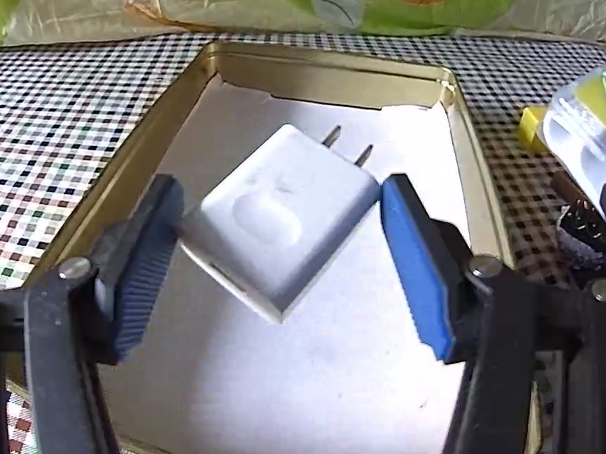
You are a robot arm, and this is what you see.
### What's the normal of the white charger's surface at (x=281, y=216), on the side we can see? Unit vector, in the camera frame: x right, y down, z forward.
(0.08, -0.39, -0.92)

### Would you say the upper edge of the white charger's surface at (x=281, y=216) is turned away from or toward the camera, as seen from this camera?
Away from the camera

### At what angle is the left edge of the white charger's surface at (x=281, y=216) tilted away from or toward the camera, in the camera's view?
3 deg toward the camera

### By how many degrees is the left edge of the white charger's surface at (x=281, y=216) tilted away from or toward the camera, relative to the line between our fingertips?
1 deg toward the camera

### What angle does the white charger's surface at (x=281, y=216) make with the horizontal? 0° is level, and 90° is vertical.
20 deg

